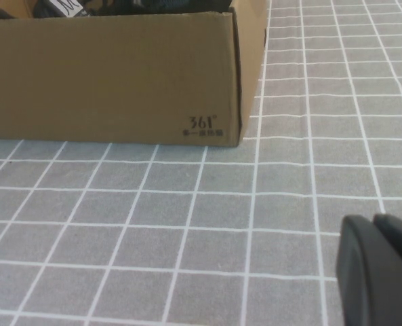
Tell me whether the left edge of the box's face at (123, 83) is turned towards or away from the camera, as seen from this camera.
Away from the camera.
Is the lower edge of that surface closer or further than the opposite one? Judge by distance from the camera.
Further.
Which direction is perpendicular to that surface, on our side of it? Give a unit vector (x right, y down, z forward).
(-0.19, 0.68, -0.71)
